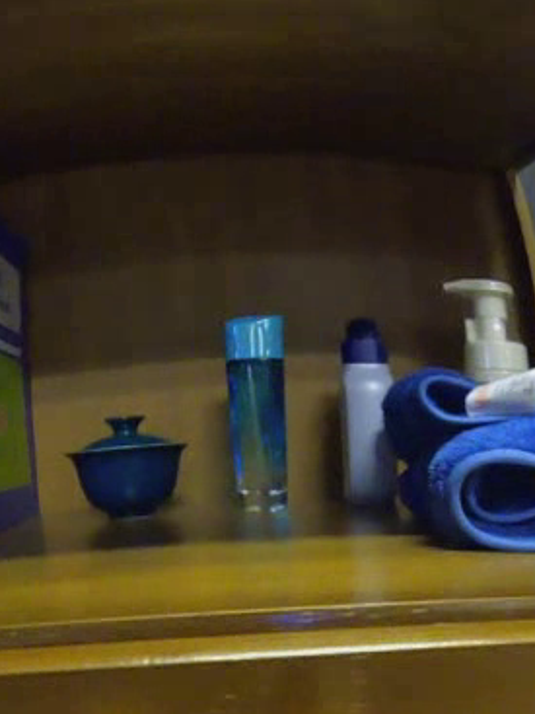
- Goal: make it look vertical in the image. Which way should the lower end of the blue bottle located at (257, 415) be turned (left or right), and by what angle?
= turn it left by 3°
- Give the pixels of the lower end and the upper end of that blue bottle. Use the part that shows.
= (262, 515) and (252, 316)
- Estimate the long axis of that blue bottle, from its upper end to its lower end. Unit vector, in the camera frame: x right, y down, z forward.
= (0.04, 1.00, -0.01)
